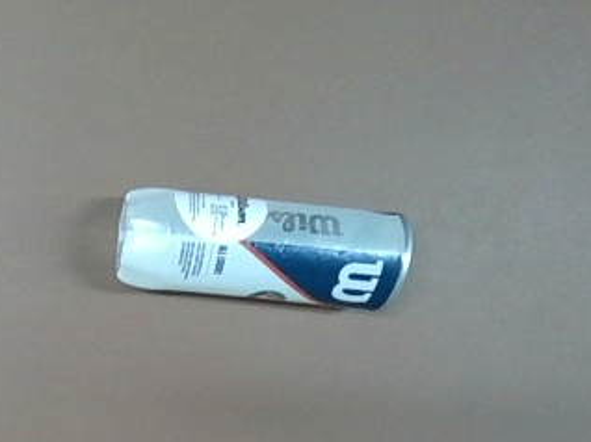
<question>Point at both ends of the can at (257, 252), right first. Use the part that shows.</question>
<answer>(408, 267) and (118, 238)</answer>
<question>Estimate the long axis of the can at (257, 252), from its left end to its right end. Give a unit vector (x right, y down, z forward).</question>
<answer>(0.95, 0.14, 0.29)</answer>
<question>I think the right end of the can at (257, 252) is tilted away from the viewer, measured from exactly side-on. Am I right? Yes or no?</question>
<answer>Yes.</answer>
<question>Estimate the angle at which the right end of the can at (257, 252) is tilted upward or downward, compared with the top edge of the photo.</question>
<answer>6° down.</answer>
